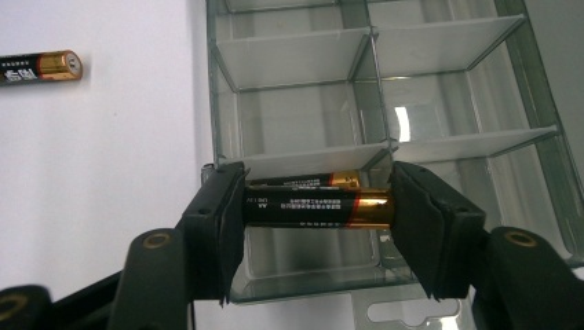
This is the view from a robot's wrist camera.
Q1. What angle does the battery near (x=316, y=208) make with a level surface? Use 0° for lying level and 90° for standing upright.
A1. 0°

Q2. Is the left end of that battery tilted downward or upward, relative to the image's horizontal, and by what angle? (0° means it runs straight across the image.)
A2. 0°

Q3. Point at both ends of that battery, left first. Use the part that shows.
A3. (x=243, y=208) and (x=393, y=208)

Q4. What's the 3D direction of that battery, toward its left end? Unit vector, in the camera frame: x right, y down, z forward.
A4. [-1.00, 0.00, 0.00]

